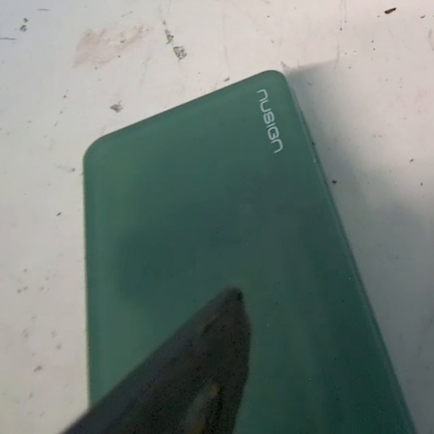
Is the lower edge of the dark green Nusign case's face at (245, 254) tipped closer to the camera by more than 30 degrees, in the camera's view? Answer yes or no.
No.
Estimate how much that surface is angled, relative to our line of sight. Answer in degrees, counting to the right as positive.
-21
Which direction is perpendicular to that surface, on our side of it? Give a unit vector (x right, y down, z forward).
(-0.38, -0.36, -0.85)
